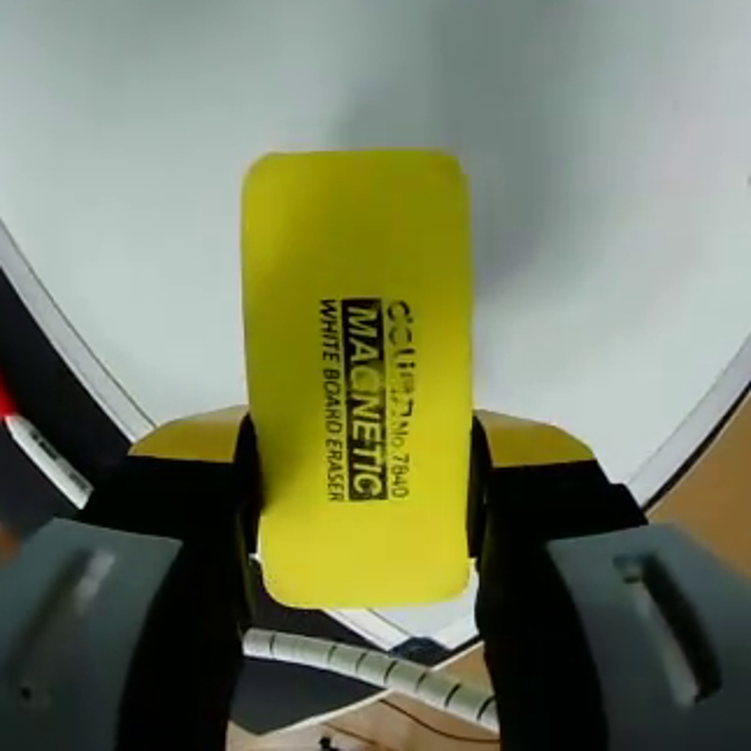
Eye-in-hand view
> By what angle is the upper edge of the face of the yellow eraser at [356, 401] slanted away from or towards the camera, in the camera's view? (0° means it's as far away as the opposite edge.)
Towards by 14 degrees.
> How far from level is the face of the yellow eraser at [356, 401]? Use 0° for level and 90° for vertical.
8 degrees.
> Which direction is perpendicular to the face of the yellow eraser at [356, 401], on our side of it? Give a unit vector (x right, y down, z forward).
x=0.01, y=0.20, z=-0.98
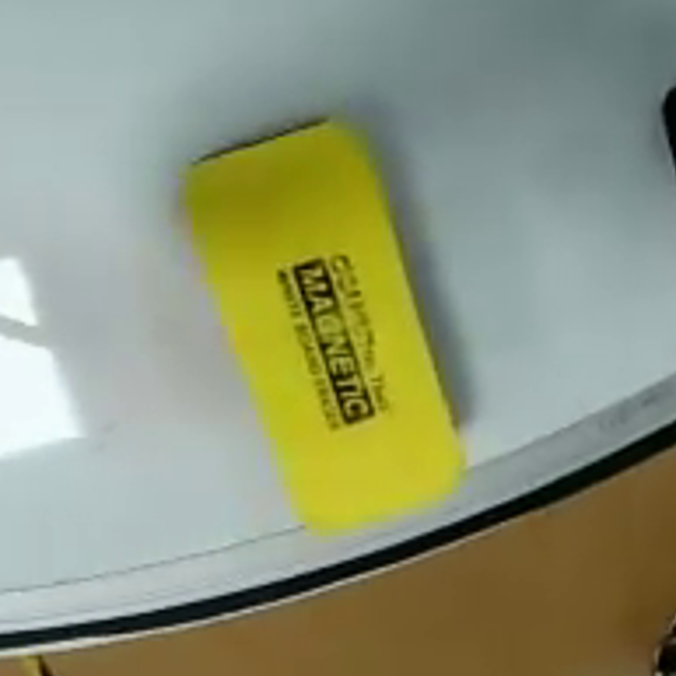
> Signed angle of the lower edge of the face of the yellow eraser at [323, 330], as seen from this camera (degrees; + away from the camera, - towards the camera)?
14
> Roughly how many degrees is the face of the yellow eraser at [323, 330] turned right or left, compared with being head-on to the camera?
Right by 7 degrees.
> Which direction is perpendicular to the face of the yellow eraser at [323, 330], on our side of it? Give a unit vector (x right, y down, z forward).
x=0.13, y=0.25, z=-0.96
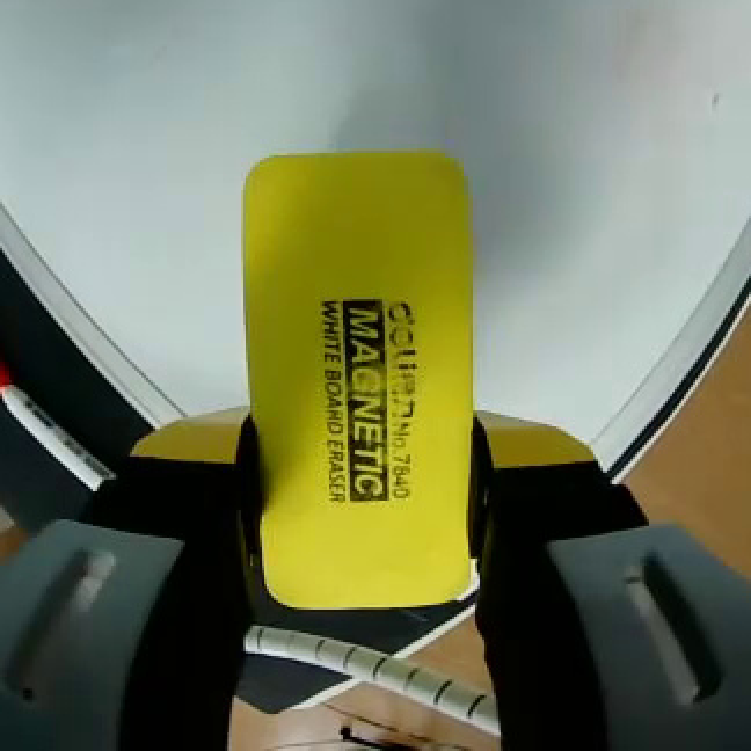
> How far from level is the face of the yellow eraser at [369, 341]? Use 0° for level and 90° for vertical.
13 degrees.
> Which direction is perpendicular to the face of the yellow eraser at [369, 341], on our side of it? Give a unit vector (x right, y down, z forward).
x=0.09, y=0.13, z=-0.99
